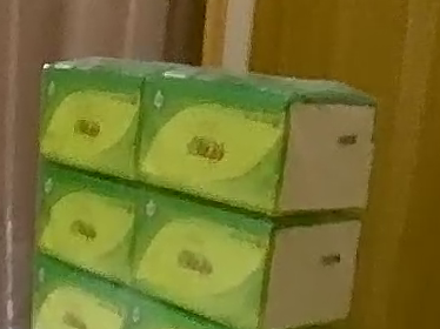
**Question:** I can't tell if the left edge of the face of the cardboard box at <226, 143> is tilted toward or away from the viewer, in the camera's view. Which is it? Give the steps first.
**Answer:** Normal (right, down, forward): [-0.70, 0.00, -0.71]
Result: away

